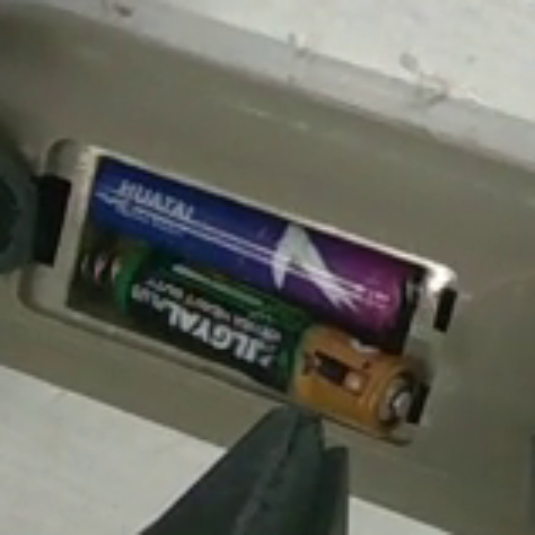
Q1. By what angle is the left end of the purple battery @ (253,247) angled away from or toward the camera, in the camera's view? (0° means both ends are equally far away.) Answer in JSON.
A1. {"direction": "away", "degrees": 17}

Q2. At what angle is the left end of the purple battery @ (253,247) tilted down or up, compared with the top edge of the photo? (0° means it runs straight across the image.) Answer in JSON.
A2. {"direction": "up", "degrees": 21}

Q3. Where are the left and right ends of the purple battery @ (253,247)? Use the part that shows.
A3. (89,185) and (413,308)

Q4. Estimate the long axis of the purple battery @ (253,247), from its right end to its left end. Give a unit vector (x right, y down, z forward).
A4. x=-0.90, y=-0.34, z=0.28

